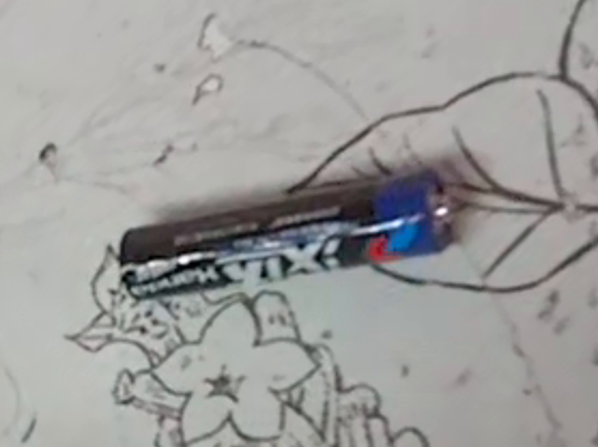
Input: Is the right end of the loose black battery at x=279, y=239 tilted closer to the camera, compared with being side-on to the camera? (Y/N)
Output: Y
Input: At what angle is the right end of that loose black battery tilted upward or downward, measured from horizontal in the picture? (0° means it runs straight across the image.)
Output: Up by 10 degrees
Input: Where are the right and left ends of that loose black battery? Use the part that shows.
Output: x=456, y=209 and x=114, y=267
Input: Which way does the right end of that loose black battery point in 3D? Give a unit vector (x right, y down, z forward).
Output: [0.92, -0.15, -0.36]
